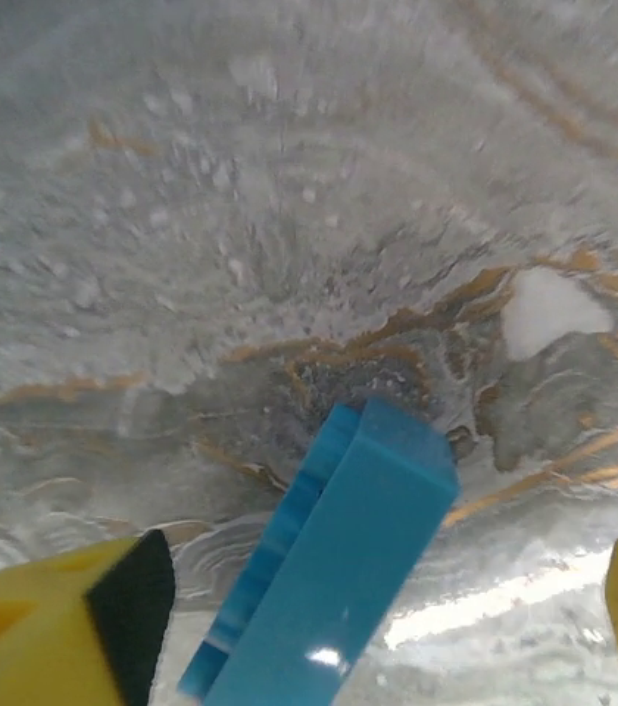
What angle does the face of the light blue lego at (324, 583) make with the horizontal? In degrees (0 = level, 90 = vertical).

2°

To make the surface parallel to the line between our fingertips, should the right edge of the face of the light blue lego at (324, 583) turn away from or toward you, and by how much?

0°

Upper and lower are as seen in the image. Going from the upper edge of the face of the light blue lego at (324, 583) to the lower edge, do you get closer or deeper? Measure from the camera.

Deeper

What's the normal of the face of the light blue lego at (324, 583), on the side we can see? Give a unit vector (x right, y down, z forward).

[-0.13, 0.15, -0.98]

